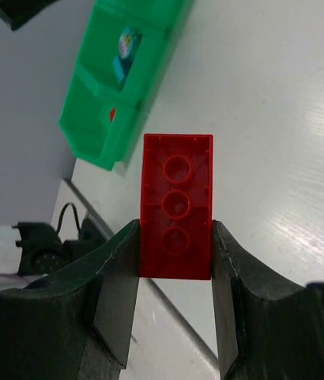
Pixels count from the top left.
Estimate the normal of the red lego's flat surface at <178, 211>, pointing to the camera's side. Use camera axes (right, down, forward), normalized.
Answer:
(-0.14, -0.15, -0.98)
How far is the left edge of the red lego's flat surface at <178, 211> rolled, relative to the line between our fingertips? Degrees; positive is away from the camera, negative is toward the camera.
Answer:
3
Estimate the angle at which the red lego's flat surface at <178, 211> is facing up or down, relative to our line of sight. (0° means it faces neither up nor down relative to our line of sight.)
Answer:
5° up
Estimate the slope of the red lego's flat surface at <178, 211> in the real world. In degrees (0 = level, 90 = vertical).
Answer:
46°
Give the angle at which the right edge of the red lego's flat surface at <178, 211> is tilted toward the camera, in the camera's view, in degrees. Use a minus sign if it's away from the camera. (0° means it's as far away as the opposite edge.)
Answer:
5
